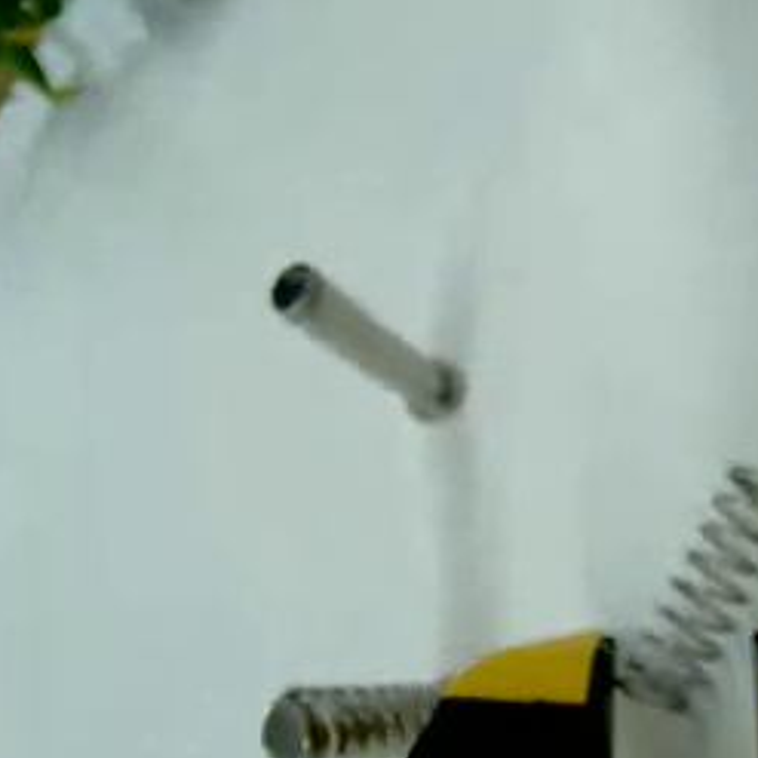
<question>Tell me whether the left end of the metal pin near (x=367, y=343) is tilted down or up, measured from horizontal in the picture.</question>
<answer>up</answer>
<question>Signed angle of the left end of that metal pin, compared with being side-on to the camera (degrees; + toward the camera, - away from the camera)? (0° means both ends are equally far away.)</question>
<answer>47</answer>
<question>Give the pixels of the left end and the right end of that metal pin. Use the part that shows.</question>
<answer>(x=277, y=279) and (x=459, y=405)</answer>
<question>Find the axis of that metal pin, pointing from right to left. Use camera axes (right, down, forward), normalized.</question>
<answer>(-0.58, -0.35, -0.74)</answer>
